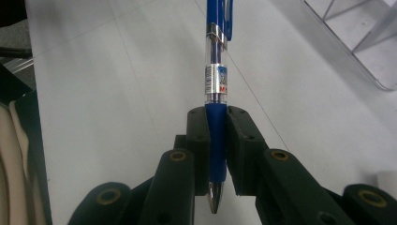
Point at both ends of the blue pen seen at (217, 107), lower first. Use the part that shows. (217, 213) and (216, 0)
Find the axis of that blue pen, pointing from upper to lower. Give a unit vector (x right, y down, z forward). (0.00, 1.00, 0.00)
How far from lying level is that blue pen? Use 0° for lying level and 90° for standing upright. 19°.
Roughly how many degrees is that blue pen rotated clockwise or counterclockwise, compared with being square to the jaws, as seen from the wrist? 1° counterclockwise.
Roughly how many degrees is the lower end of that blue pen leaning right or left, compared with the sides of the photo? 0°.
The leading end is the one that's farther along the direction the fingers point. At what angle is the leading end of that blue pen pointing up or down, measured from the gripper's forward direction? 72° up.
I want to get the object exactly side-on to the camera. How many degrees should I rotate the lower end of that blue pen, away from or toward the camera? Turn it 1° away from the camera.
